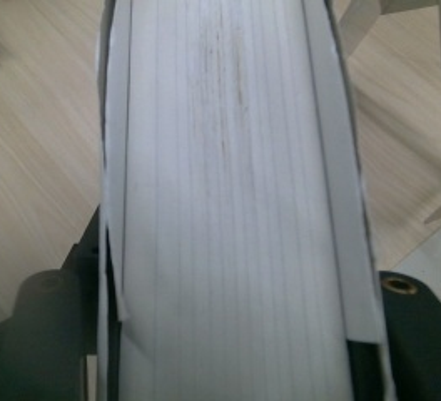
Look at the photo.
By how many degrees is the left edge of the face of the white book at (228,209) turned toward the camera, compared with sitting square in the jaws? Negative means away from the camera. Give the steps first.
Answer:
Normal (right, down, forward): [0.10, -0.23, -0.97]
Line between the fingertips: [0.99, 0.01, 0.15]
Result: -3
